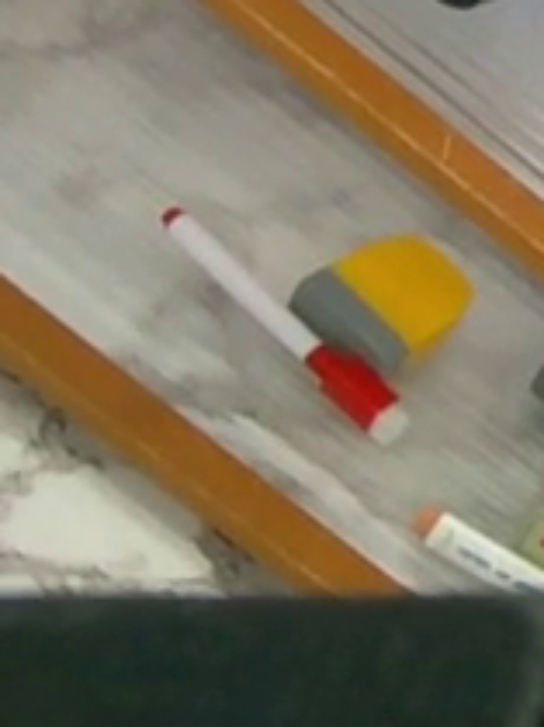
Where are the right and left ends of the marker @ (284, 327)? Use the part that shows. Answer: (402, 433) and (161, 215)
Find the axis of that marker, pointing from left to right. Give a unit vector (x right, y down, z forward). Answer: x=0.66, y=0.67, z=-0.33
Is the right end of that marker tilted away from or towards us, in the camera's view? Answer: Towards
